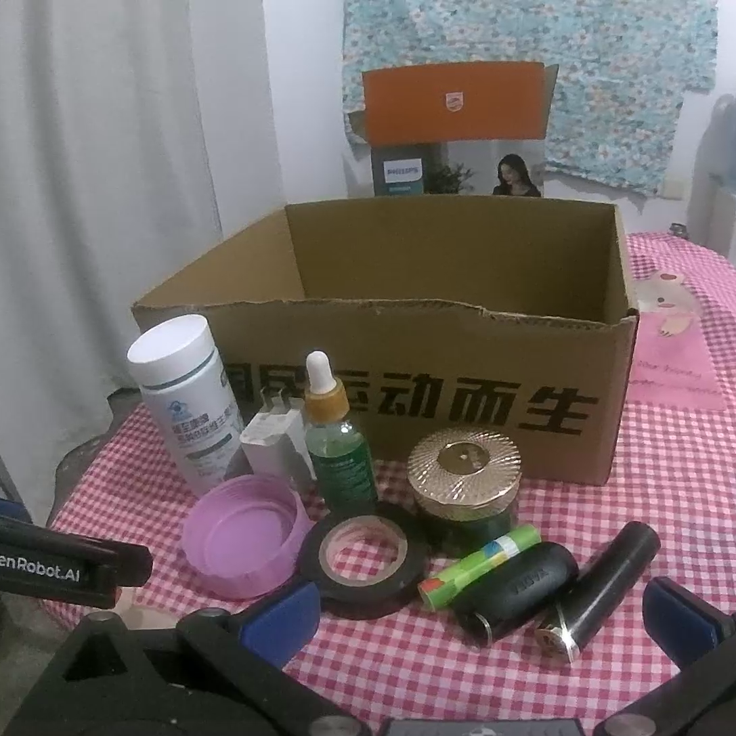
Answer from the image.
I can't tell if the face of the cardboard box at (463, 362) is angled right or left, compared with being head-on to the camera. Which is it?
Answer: left
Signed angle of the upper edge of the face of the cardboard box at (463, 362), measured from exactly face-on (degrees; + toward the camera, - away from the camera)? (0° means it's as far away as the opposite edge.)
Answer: 35
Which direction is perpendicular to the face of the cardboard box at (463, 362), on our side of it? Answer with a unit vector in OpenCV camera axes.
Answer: [-0.35, 0.57, -0.74]
